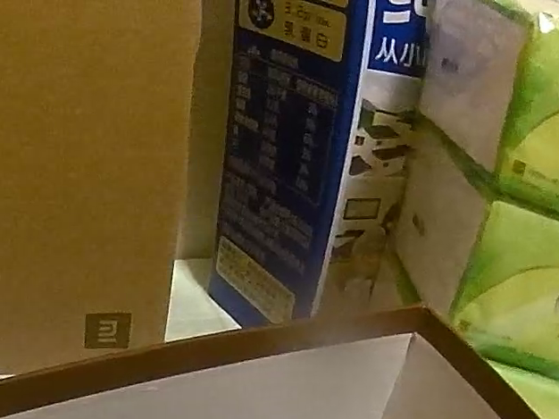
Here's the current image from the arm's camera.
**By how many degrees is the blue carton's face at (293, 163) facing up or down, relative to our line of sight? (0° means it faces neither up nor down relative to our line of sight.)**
7 deg down

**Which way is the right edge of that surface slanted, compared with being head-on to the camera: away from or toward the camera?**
Toward

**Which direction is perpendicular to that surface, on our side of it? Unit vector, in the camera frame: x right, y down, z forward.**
(-0.78, 0.12, -0.62)

